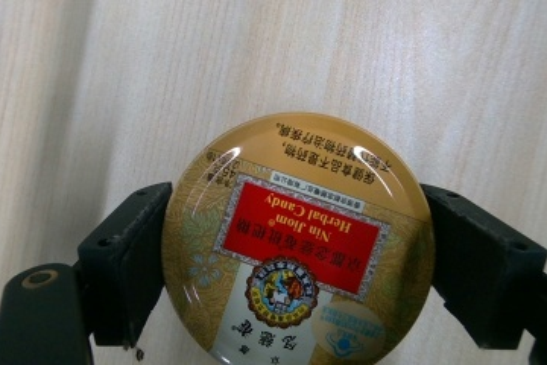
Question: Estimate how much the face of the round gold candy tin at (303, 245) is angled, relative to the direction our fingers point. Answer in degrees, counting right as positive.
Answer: -2

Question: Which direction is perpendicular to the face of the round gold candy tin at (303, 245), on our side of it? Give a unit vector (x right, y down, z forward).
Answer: (0.00, 0.01, -1.00)

